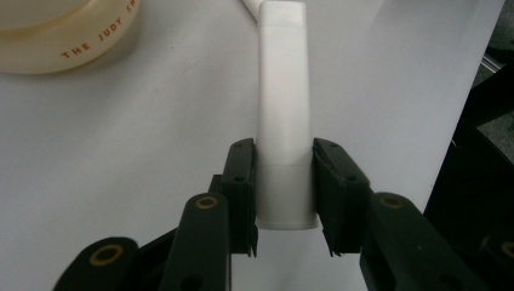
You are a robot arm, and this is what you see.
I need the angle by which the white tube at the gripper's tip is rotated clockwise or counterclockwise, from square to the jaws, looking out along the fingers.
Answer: 0°
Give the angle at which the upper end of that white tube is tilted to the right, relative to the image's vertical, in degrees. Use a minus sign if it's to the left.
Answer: -1
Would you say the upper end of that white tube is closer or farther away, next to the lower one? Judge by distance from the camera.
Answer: farther away
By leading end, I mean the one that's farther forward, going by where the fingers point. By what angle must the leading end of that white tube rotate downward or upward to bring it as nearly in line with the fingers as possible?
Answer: turn it 64° downward
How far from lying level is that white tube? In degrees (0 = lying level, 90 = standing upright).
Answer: 4°
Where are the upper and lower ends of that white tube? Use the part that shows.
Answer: x=284, y=0 and x=286, y=228
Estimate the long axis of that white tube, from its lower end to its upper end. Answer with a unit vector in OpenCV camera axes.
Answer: x=0.01, y=-0.99, z=0.15
